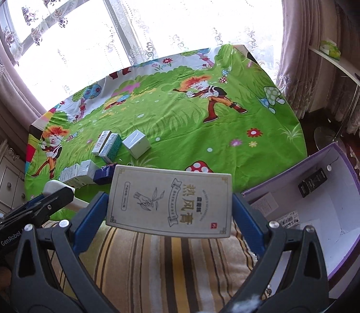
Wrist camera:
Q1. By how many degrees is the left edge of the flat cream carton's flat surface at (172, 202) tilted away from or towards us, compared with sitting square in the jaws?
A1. away by 2°

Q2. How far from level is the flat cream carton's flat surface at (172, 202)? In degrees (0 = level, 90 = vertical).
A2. 18°

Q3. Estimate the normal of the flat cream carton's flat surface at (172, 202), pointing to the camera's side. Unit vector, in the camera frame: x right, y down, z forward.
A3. [0.02, -0.41, -0.91]

